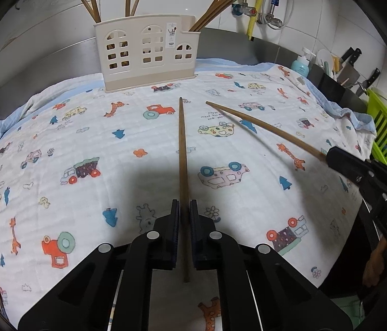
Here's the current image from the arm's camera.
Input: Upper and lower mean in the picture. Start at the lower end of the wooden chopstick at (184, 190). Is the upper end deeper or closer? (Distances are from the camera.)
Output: deeper
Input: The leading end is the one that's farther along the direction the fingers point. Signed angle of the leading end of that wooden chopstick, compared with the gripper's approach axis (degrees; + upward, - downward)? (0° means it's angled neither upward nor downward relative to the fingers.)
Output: 39
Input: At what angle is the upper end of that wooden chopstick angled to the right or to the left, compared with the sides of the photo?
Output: to the left by 2°
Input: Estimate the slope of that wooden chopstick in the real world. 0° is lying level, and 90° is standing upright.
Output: 1°
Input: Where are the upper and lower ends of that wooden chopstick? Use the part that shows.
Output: (180, 97) and (187, 282)
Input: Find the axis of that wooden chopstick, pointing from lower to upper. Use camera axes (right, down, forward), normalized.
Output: [-0.07, -0.81, 0.58]
